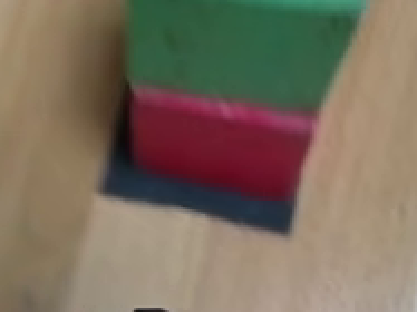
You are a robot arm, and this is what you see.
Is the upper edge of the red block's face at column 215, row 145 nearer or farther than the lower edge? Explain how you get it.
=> Normal (right, down, forward): (-0.19, 0.88, -0.44)
Result: Nearer
